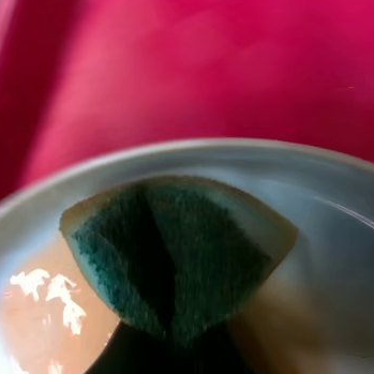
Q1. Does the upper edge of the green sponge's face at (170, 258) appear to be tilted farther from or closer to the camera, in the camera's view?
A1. farther

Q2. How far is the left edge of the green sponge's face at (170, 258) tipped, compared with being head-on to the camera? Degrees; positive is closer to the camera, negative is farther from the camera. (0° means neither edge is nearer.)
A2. 7

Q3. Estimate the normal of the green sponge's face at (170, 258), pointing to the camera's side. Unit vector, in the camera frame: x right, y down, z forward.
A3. [0.15, -0.41, -0.90]

